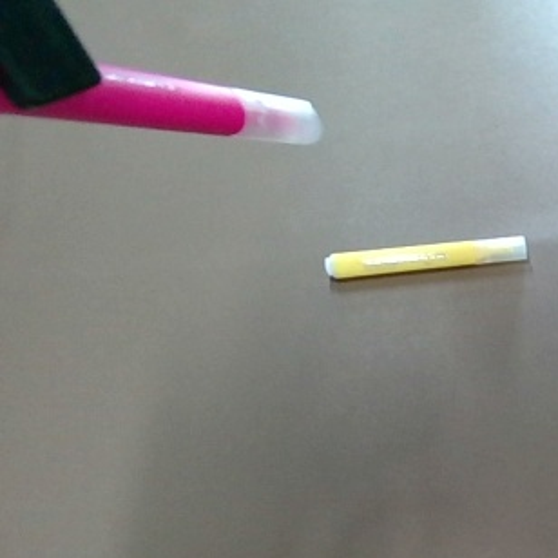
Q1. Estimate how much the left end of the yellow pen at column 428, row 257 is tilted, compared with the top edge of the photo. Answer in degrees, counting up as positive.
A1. -5

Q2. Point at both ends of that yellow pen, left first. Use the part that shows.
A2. column 325, row 266 and column 526, row 248

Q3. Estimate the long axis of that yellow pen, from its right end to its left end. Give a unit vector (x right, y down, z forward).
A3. (-0.97, 0.14, 0.21)

